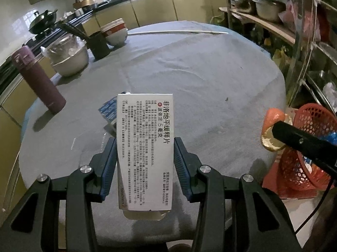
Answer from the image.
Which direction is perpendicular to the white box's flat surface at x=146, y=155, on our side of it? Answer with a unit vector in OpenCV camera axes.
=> [0.13, -0.05, -0.99]
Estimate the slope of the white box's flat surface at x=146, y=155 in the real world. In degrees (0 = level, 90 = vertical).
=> 36 degrees
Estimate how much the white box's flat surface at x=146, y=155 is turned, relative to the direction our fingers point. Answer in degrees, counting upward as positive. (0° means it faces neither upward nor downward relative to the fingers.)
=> 27
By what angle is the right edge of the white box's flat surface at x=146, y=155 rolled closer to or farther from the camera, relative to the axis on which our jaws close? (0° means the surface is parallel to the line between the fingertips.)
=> closer by 3 degrees
